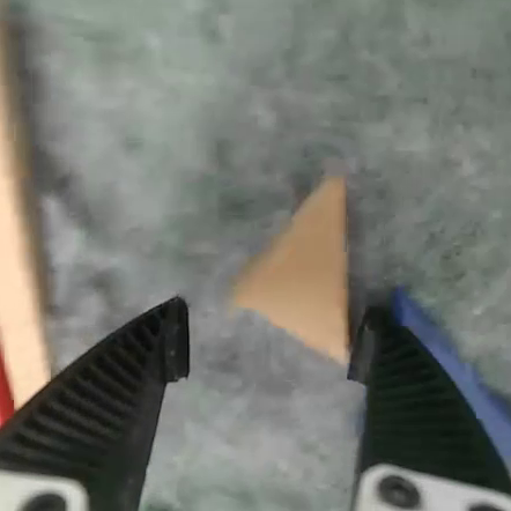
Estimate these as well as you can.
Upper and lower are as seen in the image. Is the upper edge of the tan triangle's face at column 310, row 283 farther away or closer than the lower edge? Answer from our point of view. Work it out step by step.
Normal (right, down, forward): [-0.05, 0.44, -0.90]
Result: Closer
